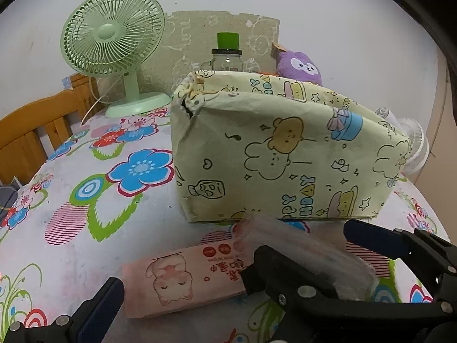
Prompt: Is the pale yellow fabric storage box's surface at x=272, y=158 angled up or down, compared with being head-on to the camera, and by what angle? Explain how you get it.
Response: Normal (right, down, forward): (0.13, 0.58, -0.80)
Result: down by 34°

